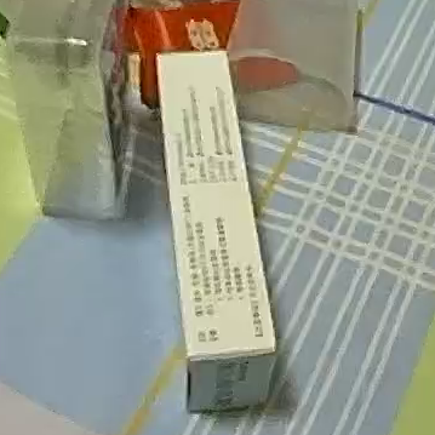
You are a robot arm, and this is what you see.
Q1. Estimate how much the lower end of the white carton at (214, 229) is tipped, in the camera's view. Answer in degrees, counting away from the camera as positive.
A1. -36

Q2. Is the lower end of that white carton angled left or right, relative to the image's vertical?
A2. right

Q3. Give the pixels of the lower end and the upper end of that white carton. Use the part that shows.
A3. (240, 408) and (189, 49)

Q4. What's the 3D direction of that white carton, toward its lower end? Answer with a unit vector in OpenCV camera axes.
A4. x=0.12, y=0.81, z=-0.57

